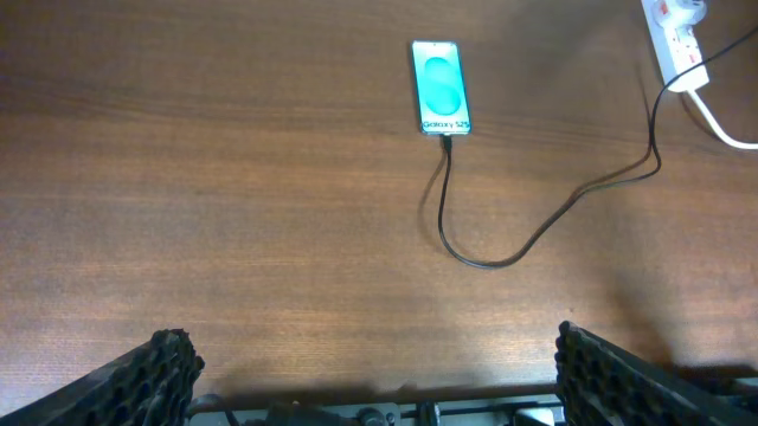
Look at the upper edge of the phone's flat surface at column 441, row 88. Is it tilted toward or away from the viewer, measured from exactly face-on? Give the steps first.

Normal (right, down, forward): x=0.16, y=-0.28, z=-0.95
Result: Away from the viewer.

